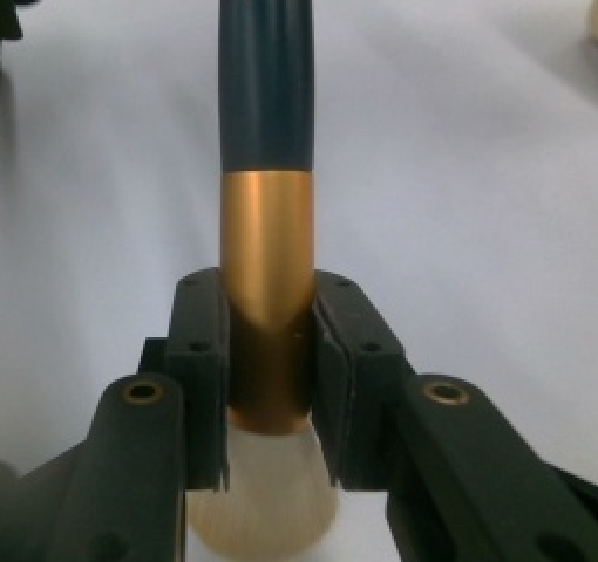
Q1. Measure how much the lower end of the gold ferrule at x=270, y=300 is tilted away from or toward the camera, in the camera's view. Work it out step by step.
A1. Ends: lower x=276, y=432; upper x=263, y=170
Axis, upper to lower (right, down, forward): x=0.03, y=0.96, z=0.27
Result: away by 19 deg

